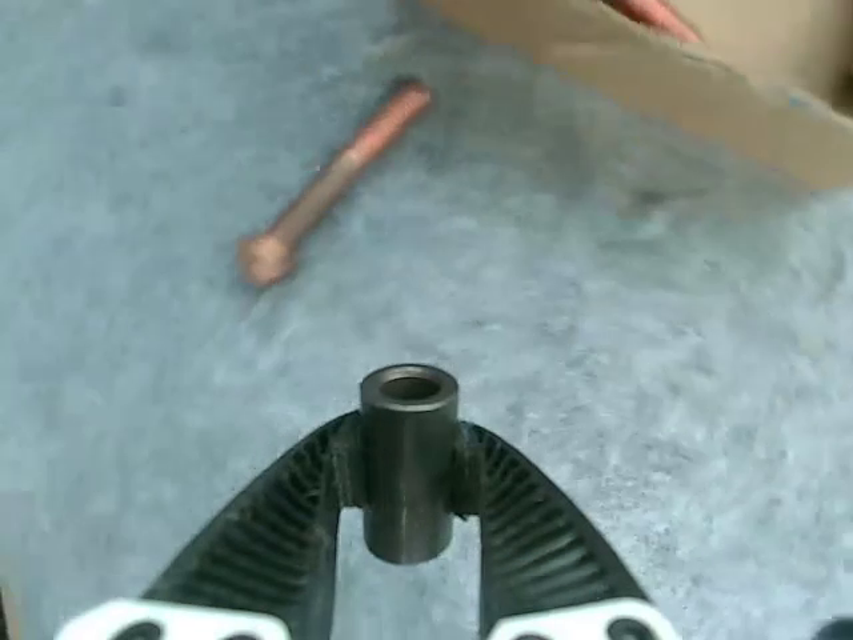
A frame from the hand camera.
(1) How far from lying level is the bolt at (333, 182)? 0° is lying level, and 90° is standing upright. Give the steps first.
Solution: Ends: upper (422, 82); lower (246, 280)
Axis, lower to upper (right, down, forward): [0.66, -0.75, -0.02]
Up: [-0.07, 0.05, -1.00]
Result: 4 deg.
